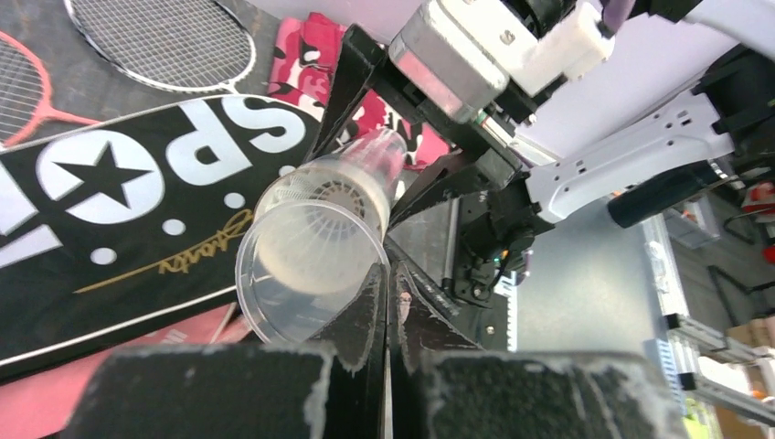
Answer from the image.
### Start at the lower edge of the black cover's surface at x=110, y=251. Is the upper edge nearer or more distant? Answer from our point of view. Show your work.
Normal (right, down, forward): (0.45, -0.51, -0.74)
Result: more distant

